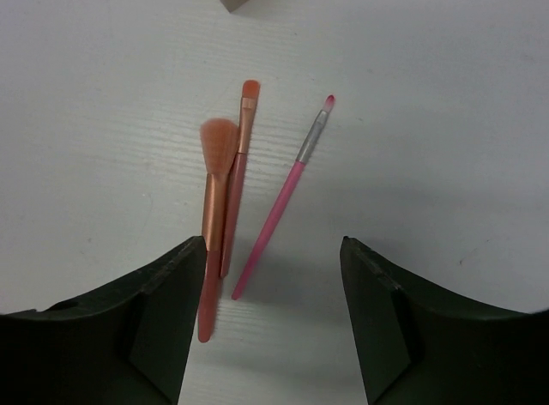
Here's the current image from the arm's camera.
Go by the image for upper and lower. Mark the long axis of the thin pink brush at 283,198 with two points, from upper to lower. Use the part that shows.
333,95 and 233,299
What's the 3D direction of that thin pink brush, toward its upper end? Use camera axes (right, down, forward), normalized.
x=0.44, y=-0.90, z=-0.06
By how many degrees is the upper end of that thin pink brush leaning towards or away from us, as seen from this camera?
Towards by 2 degrees.
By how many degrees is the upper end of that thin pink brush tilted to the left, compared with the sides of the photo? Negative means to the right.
-26
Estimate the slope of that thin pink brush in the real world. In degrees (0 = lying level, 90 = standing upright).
0 degrees.
